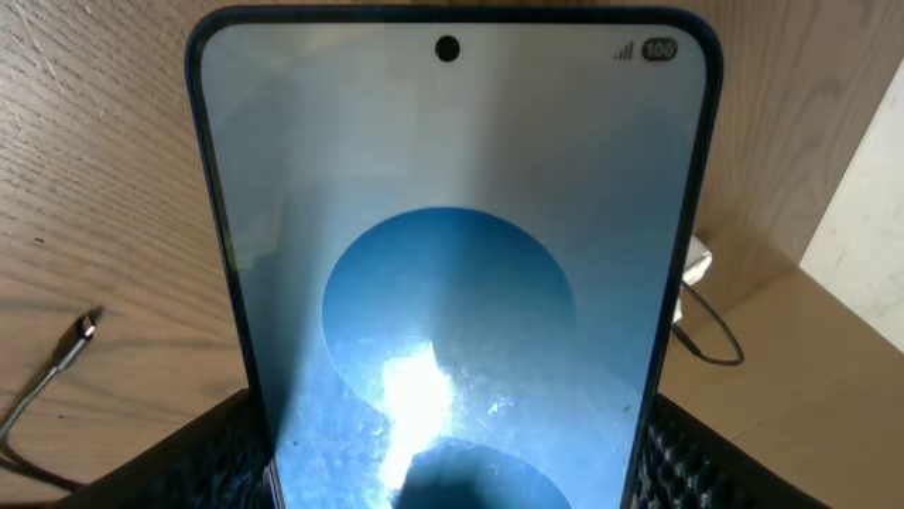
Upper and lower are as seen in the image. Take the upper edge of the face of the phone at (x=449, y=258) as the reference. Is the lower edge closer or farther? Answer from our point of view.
farther
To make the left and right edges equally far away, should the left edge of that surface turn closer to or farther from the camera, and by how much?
turn it closer to the camera by 4°
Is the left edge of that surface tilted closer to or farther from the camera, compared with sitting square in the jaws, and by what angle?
farther by 3°
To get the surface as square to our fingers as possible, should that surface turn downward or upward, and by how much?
turn it down by 4°
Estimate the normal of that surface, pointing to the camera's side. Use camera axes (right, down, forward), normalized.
x=-0.06, y=0.37, z=-0.93
